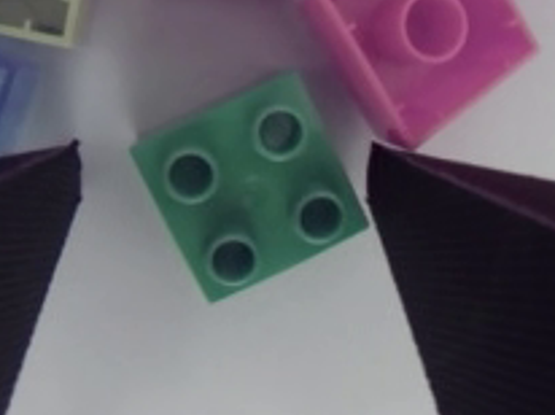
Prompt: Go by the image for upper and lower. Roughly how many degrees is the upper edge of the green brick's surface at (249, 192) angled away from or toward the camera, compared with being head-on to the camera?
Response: Toward by 7°.

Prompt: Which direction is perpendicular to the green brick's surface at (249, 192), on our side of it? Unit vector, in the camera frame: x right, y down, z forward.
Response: x=0.09, y=0.15, z=-0.98

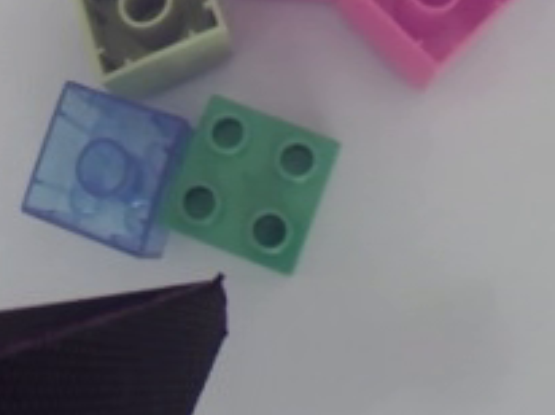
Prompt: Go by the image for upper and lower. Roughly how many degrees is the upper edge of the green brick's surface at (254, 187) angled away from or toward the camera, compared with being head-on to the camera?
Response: Away by 9°.

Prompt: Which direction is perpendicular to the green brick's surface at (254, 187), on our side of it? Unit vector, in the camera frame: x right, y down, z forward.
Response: x=-0.01, y=-0.13, z=-0.99

